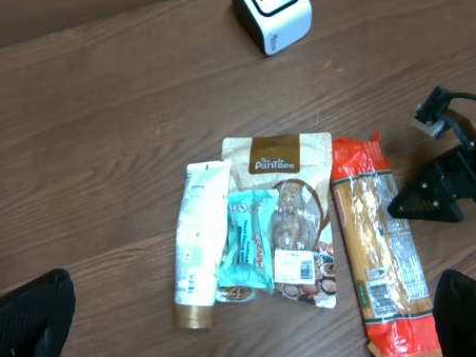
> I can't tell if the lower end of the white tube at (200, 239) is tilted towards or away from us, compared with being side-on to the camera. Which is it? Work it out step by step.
Ends: lower (192, 327); upper (208, 158)
Axis, upper to lower (right, down, forward): (-0.06, 0.94, -0.33)
Result: Towards us.
